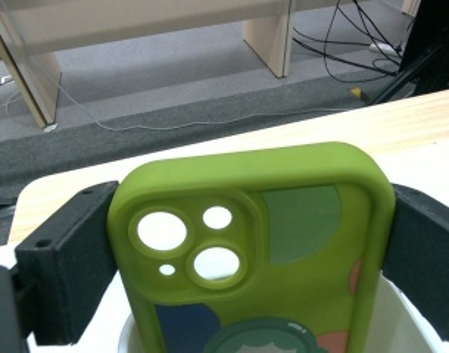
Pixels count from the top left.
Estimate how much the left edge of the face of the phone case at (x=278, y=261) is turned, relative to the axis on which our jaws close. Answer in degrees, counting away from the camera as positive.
-3
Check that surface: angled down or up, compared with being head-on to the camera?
down
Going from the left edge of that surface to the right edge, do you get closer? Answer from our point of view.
no
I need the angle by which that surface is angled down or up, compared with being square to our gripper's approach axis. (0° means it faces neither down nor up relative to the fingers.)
down by 5°
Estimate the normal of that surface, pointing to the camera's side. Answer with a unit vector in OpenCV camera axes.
(0.07, 0.39, -0.92)
